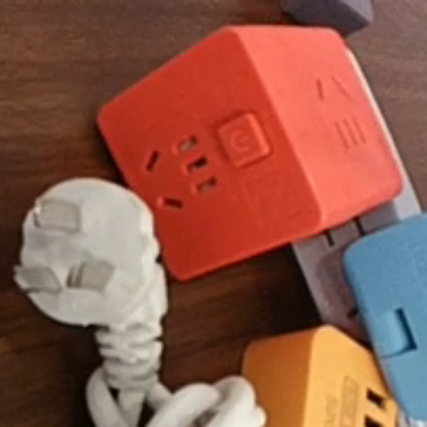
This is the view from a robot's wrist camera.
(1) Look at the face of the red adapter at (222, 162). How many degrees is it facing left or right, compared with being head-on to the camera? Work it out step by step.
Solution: Normal (right, down, forward): (-0.48, 0.19, -0.85)
Result: 28° left
